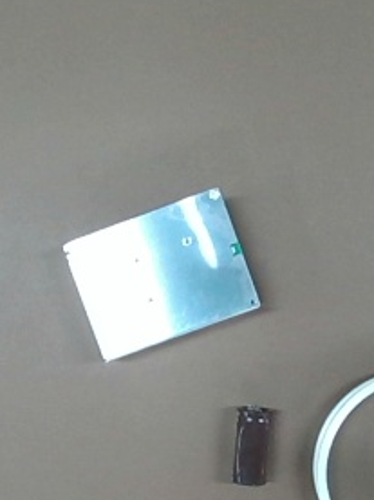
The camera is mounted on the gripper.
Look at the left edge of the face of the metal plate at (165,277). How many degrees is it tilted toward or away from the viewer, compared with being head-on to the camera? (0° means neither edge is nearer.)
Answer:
4° away from the viewer
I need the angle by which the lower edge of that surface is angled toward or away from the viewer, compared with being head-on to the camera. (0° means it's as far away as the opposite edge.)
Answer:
3° toward the viewer
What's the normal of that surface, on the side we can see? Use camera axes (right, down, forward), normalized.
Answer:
[-0.03, -0.09, -1.00]
